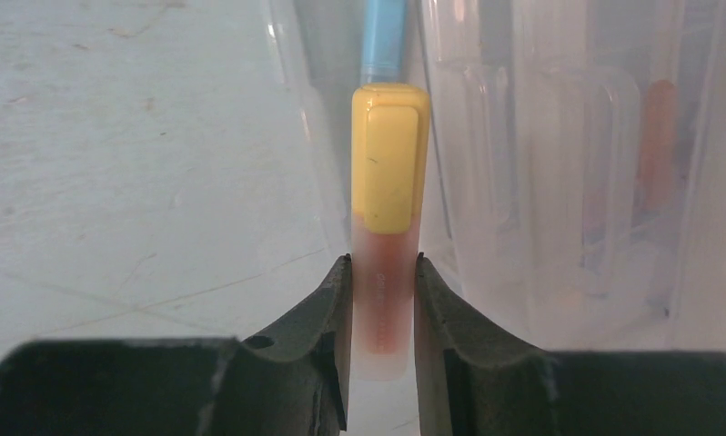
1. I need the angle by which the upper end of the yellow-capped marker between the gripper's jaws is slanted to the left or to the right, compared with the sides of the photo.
2 degrees right.
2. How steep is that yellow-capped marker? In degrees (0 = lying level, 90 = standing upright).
5 degrees.
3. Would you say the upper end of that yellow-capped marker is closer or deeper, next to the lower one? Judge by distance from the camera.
Closer.
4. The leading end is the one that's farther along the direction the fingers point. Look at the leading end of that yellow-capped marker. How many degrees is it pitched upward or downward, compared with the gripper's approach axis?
64 degrees up.
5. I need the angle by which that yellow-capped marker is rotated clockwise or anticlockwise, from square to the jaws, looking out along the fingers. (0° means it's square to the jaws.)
2 degrees clockwise.
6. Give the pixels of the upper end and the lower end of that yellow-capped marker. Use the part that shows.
<391, 83> and <379, 378>
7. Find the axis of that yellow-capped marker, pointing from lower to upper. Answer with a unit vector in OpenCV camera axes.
x=0.01, y=-0.90, z=-0.43
